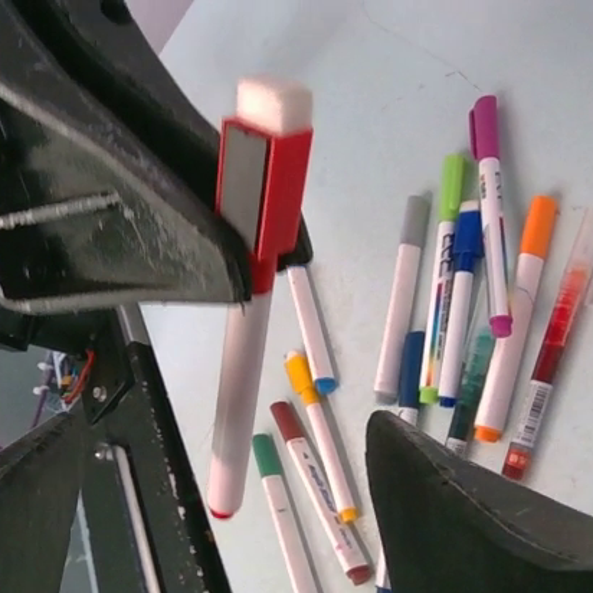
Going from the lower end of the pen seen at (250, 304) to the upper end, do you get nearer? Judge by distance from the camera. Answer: yes
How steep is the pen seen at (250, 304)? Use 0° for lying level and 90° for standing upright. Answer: 31 degrees
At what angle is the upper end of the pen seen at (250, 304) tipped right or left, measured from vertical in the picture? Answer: 8 degrees right
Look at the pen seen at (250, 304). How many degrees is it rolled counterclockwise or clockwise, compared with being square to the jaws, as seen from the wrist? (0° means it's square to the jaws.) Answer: 6 degrees clockwise
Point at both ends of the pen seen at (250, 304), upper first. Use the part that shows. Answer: (281, 79) and (221, 519)
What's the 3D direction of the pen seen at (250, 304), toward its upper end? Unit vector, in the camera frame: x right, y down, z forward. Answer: (0.15, -0.82, -0.54)
